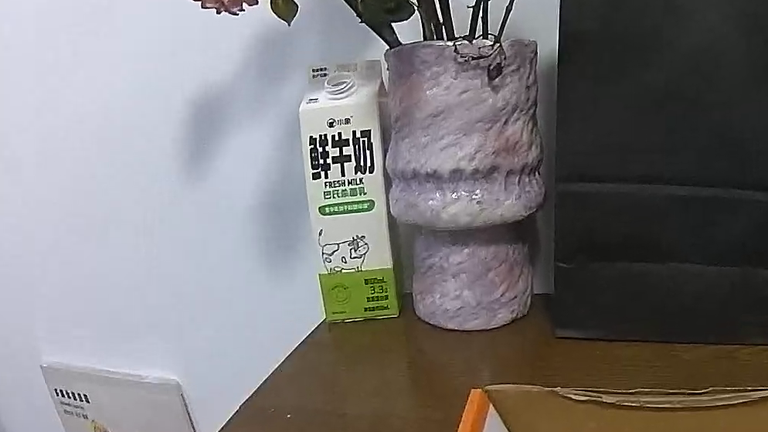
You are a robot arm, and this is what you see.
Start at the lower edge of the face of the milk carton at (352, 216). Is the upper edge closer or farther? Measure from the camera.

Closer.

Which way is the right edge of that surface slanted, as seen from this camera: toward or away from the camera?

Toward the camera.

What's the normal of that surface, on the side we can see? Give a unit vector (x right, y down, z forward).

(-0.15, 0.22, -0.97)

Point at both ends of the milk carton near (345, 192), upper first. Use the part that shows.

(335, 64) and (363, 320)

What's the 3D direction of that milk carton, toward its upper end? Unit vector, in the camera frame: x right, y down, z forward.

(-0.12, -0.97, -0.19)

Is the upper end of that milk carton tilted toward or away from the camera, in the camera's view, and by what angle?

Toward the camera by 9 degrees.

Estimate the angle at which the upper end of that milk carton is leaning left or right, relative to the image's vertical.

Left by 6 degrees.

